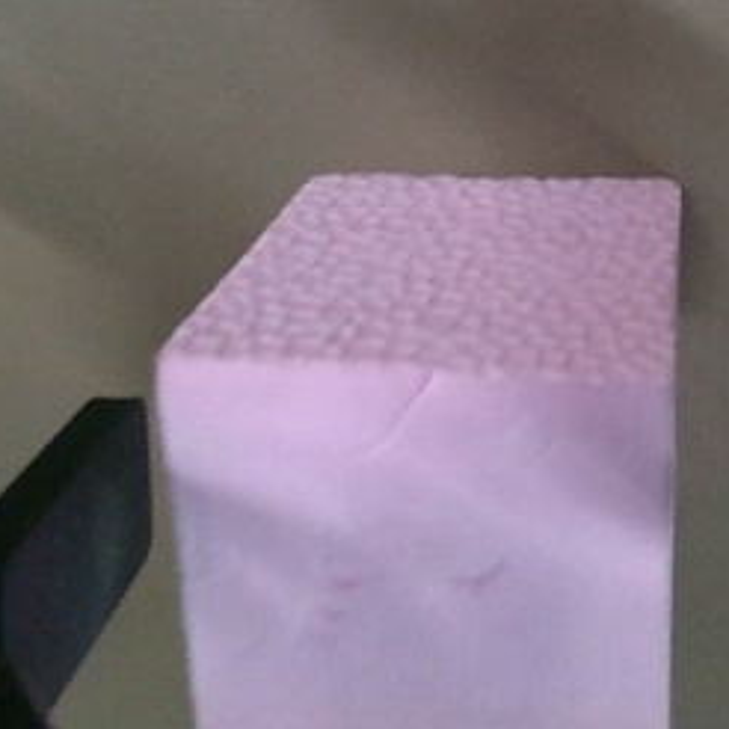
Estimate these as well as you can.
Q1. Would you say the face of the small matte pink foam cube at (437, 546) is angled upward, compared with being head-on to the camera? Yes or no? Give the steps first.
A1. Normal (right, down, forward): (-0.24, 0.47, -0.85)
Result: No

